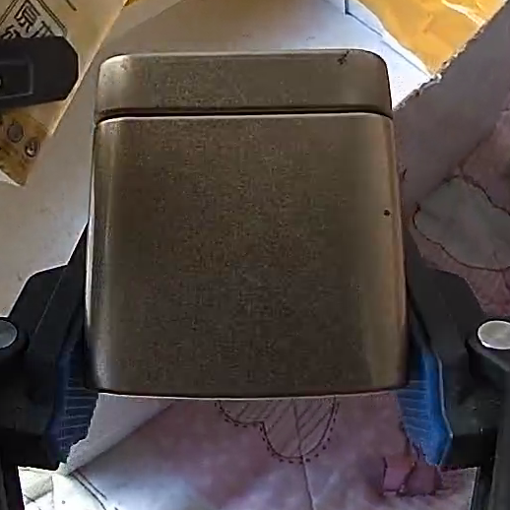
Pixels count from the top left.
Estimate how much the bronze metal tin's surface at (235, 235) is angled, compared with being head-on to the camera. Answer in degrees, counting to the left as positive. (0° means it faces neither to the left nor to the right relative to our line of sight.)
3
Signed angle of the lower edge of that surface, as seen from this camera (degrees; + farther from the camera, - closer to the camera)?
-8
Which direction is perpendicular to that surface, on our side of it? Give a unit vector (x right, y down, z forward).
(-0.03, -0.11, -0.99)
